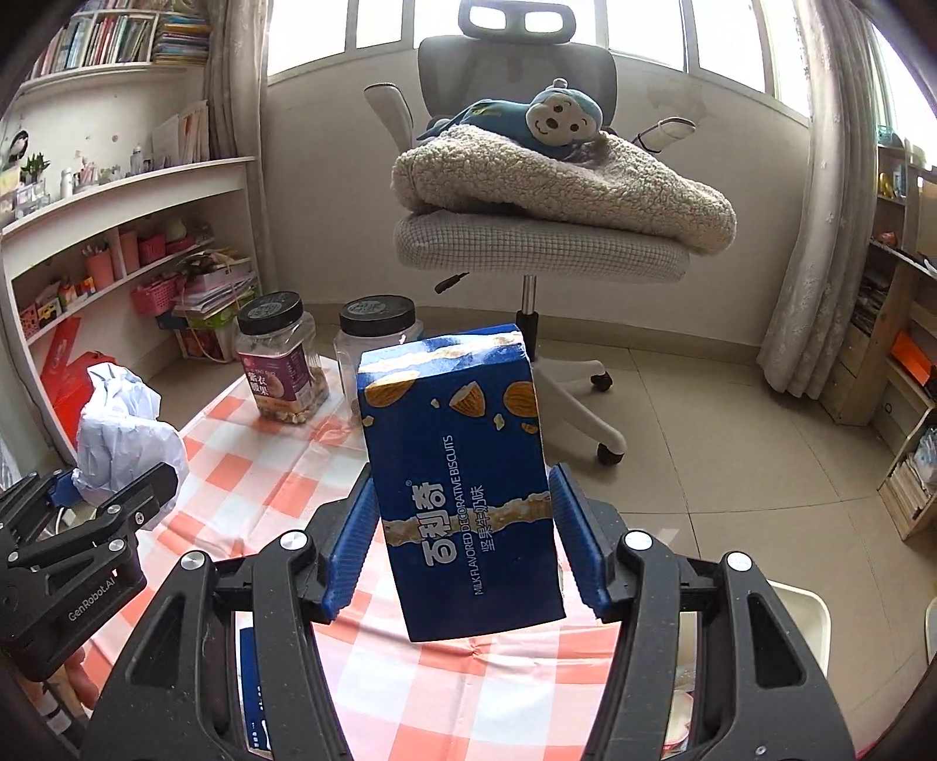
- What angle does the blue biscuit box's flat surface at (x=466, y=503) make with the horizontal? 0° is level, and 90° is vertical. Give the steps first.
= Normal (right, down, forward): (0.02, -0.08, -1.00)
Up: (0.00, -0.84, -0.55)
Result: 53 degrees
